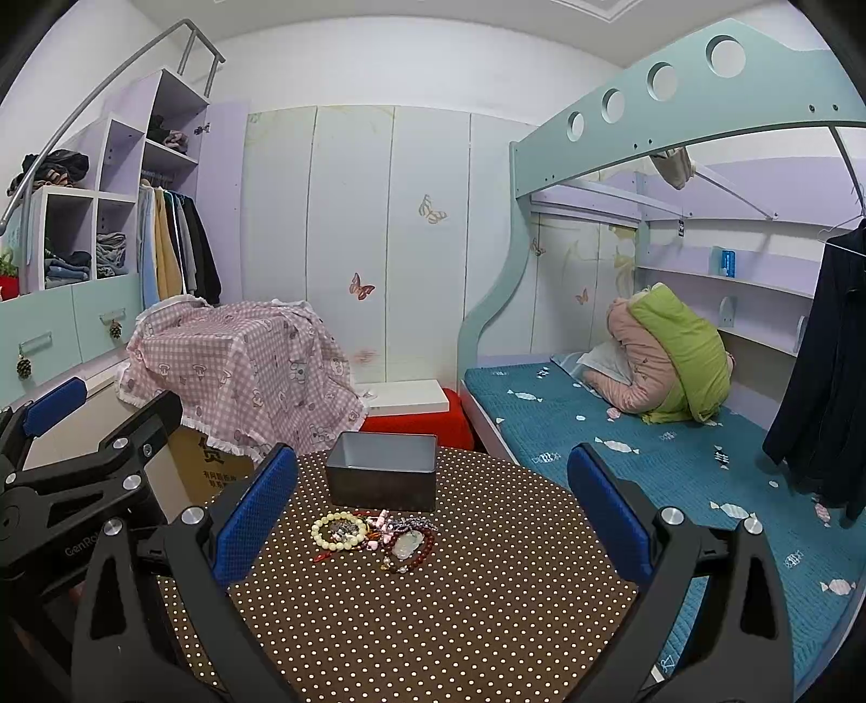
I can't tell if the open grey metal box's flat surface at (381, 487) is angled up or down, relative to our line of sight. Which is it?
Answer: Down
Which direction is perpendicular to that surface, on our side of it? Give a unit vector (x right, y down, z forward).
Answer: (-0.03, 0.27, -0.96)
